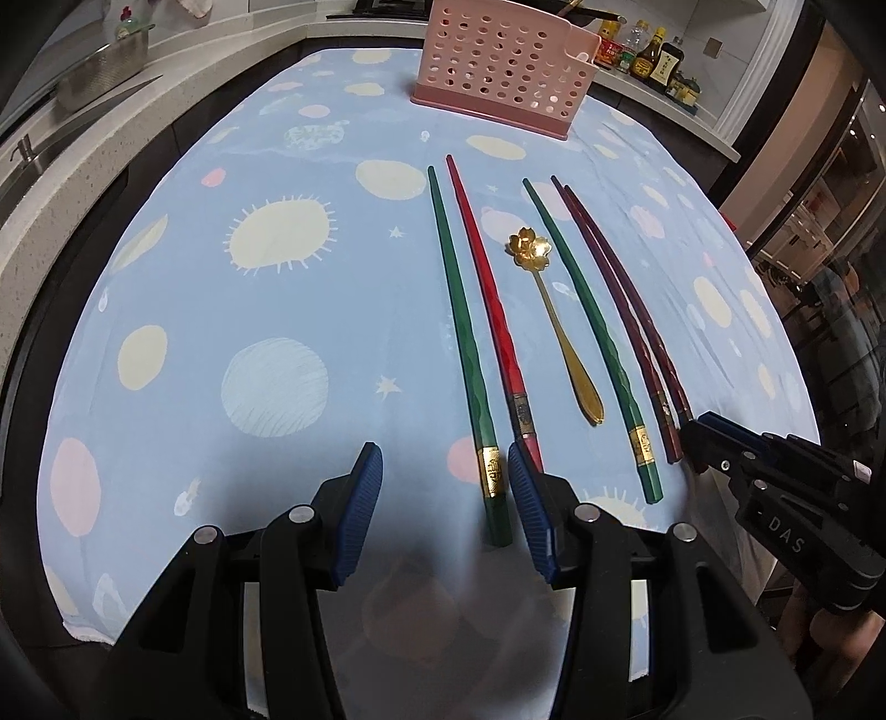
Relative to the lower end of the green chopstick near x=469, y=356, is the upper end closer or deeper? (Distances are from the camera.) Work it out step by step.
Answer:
Ends: upper x=429, y=166; lower x=503, y=547
Axis, lower to upper (right, down, forward): [-0.13, -0.88, 0.45]
Result: deeper
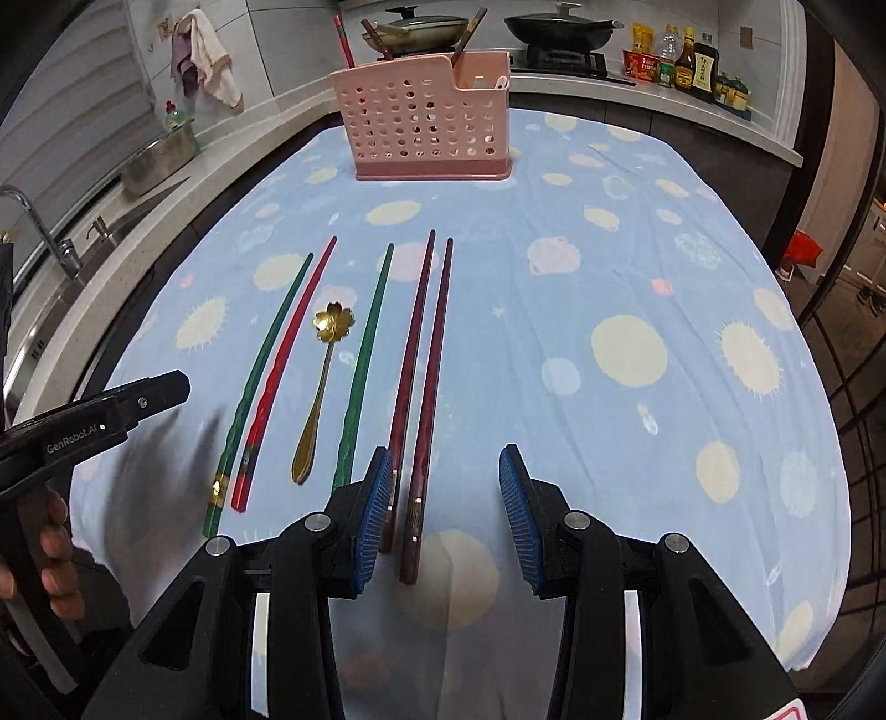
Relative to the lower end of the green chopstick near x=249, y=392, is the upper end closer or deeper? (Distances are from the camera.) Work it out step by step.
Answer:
Ends: upper x=312, y=253; lower x=208, y=538
Axis, lower to upper (right, down, forward): [0.07, -0.81, 0.58]
Result: deeper
